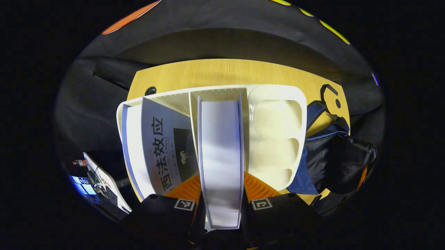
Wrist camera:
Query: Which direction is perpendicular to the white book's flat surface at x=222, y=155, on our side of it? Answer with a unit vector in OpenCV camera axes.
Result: (0.01, -0.13, -0.99)
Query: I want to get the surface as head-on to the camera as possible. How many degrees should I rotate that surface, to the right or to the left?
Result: turn it left by 1°
